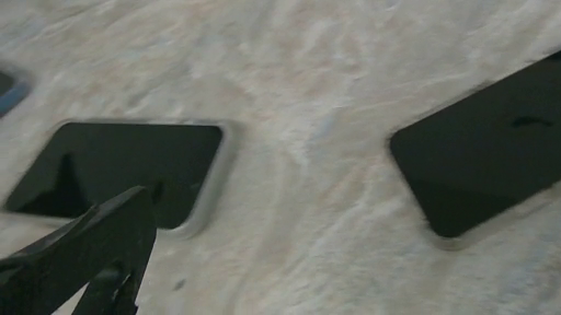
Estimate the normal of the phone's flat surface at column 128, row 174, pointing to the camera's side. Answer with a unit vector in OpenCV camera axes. x=-0.36, y=-0.48, z=-0.80
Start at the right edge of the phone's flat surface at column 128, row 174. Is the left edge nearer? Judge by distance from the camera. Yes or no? no
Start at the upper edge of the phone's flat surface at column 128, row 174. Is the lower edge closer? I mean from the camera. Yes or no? yes
